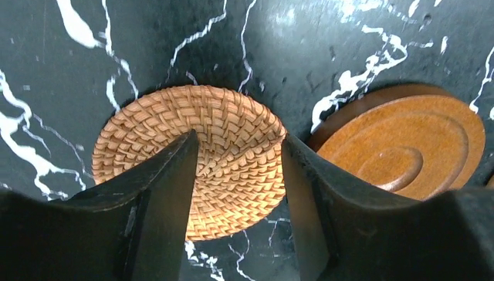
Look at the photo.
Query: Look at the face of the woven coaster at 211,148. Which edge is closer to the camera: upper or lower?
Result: upper
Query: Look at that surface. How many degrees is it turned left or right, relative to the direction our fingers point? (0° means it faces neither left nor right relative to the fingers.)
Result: 6 degrees right
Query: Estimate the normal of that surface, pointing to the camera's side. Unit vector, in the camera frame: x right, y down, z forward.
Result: (0.11, 0.59, -0.80)
